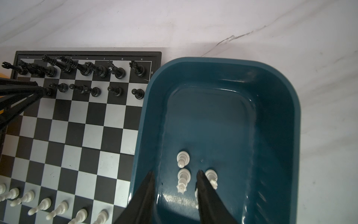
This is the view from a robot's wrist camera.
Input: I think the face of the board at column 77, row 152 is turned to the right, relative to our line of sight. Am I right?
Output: No.
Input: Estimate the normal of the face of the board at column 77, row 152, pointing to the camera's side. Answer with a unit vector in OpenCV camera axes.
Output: [-0.14, -0.07, -0.99]
